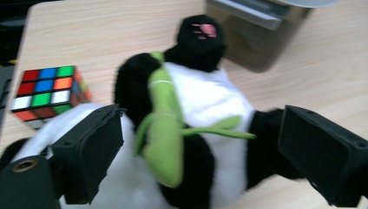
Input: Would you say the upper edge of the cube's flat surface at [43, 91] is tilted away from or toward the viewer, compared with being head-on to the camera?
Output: Away from the viewer
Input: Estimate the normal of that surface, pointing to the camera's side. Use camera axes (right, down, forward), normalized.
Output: [0.04, -0.55, -0.83]
